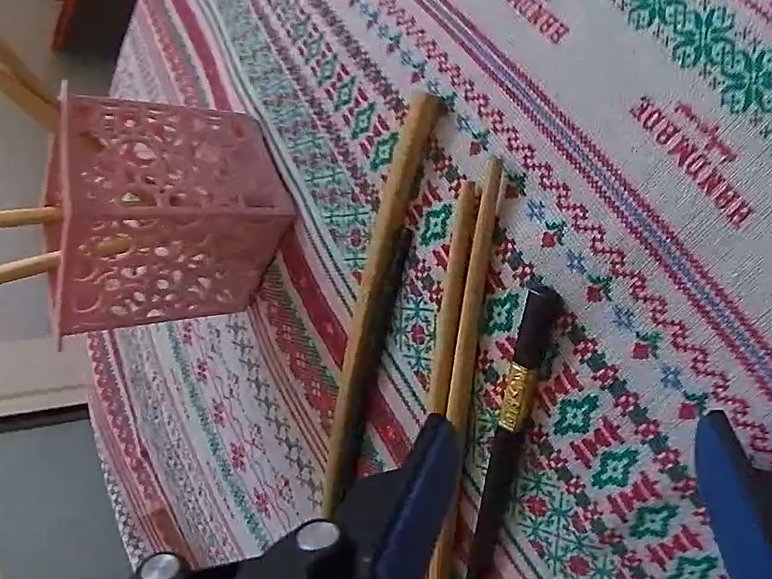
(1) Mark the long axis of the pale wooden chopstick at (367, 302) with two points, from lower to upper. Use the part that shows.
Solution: (326, 514) and (428, 93)
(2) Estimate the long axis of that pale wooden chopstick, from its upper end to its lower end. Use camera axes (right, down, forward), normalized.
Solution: [-0.24, 0.91, 0.35]
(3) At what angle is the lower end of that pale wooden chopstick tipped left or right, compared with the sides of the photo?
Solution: 14 degrees left
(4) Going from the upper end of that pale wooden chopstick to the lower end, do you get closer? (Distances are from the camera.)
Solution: no
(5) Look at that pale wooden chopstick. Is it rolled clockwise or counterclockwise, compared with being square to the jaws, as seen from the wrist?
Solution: clockwise
